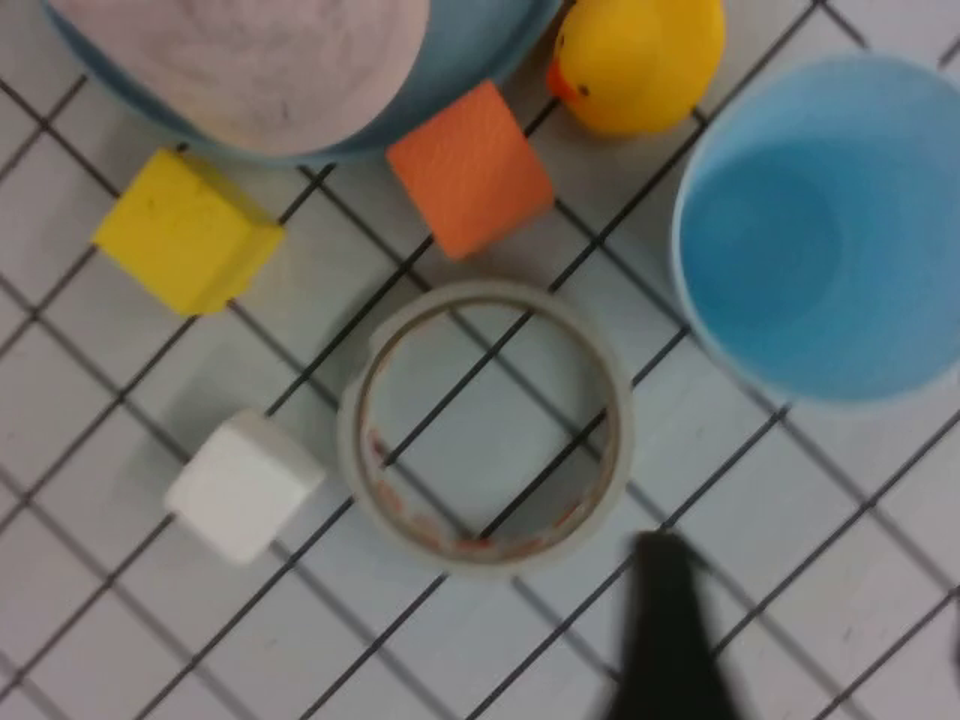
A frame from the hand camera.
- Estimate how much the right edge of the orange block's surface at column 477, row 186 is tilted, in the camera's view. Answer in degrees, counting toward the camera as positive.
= -2
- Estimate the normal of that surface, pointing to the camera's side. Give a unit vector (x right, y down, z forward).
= [0.05, 0.10, -0.99]
